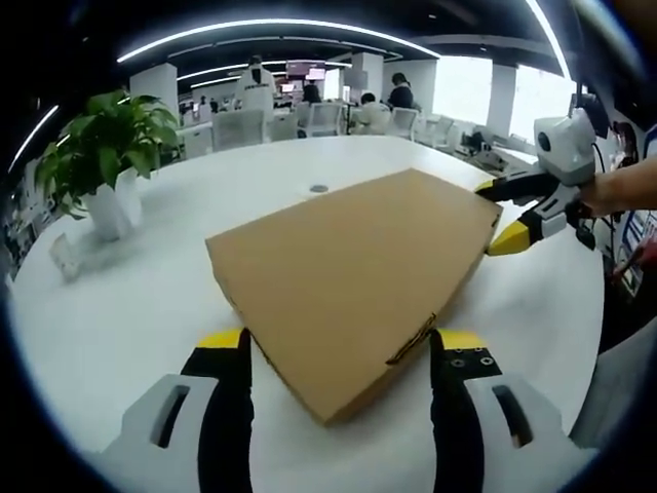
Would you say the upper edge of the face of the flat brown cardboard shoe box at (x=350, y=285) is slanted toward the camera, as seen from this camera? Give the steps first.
Normal (right, down, forward): x=0.02, y=-0.77, z=-0.64
Result: Nope
